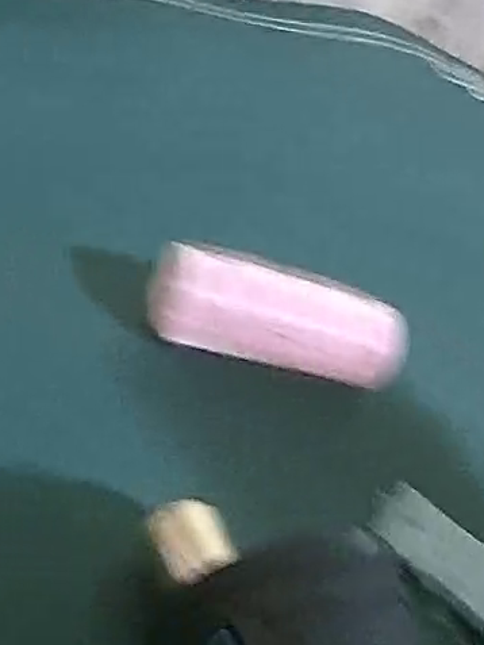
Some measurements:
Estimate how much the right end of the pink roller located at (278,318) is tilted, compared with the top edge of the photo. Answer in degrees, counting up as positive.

-16

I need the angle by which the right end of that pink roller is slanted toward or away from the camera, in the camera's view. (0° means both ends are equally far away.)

28 degrees away from the camera

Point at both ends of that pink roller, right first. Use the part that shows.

(404,356) and (151,283)

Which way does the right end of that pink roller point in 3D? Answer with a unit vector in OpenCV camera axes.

x=0.88, y=0.23, z=0.42

